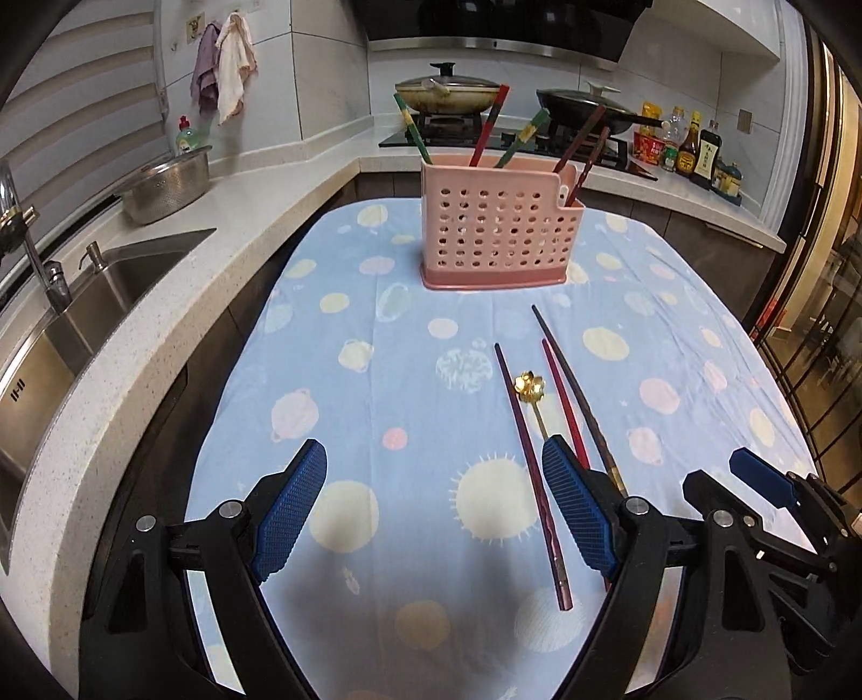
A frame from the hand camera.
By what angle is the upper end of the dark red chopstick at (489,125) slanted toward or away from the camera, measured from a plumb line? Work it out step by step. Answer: Ends: upper (506,84); lower (471,167)
Axis, lower to upper (right, down, forward): [0.28, -0.58, -0.77]
Up: [0.00, -0.69, -0.72]
Result: 4° toward
